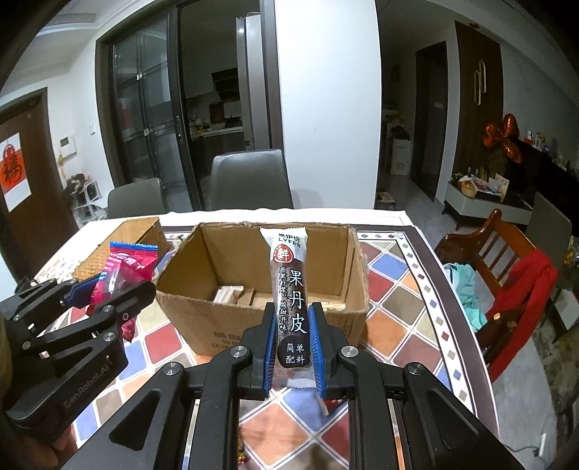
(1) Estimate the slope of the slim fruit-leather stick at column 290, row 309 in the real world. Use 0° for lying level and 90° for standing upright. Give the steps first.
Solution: Ends: upper column 285, row 226; lower column 296, row 390
Axis, lower to upper (right, down, forward): x=-0.06, y=-0.78, z=0.62
Up: x=-0.06, y=-0.84, z=-0.54
Result: 19 deg
